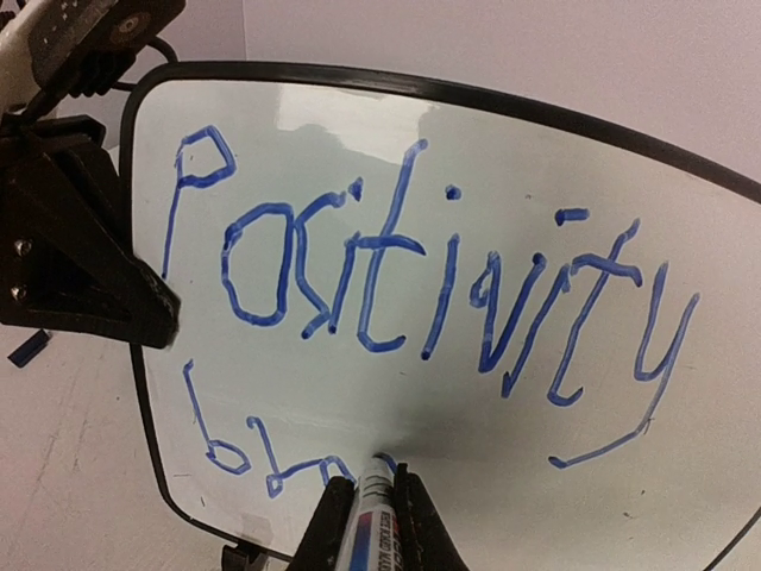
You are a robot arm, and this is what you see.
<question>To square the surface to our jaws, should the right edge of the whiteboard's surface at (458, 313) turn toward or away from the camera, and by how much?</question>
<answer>Turn it away from the camera by 11°</answer>
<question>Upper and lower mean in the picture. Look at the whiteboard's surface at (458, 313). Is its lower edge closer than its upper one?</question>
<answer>No</answer>
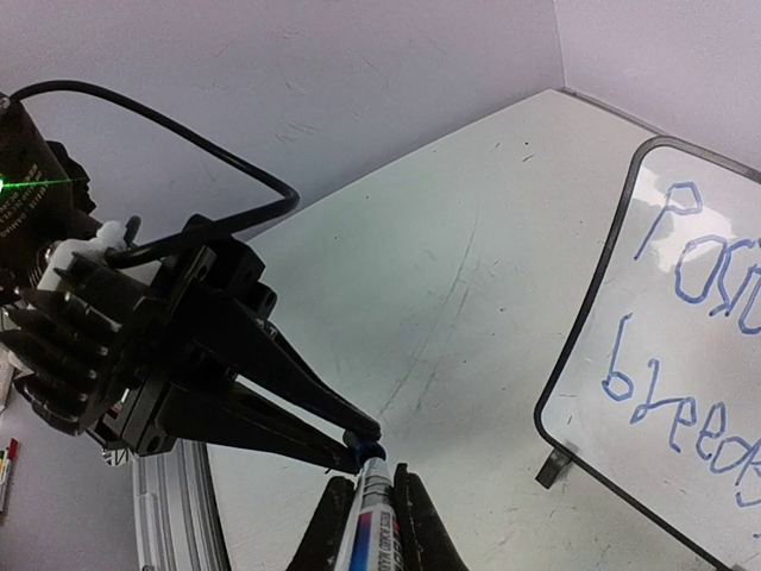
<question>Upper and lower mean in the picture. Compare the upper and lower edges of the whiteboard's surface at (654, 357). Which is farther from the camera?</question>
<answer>The lower edge</answer>
